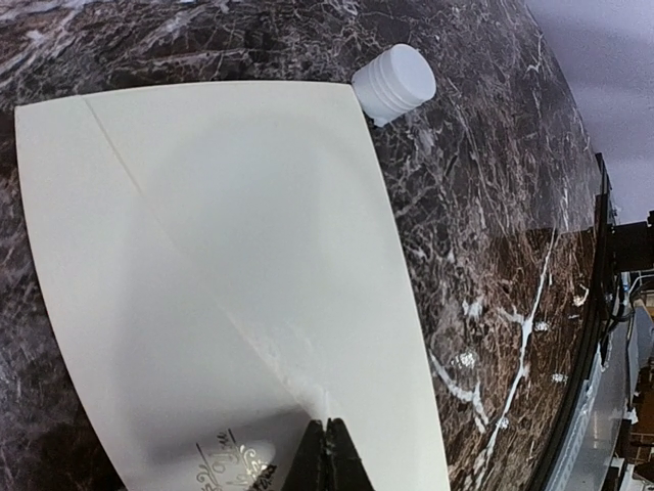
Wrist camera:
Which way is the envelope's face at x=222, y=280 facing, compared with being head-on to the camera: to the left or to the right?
To the right.
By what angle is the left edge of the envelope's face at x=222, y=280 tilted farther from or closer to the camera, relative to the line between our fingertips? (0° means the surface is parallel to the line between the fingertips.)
35° closer to the camera.
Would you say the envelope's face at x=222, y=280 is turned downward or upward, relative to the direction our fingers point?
Upward.
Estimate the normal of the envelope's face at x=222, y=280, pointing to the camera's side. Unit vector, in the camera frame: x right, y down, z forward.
x=0.57, y=-0.11, z=-0.81
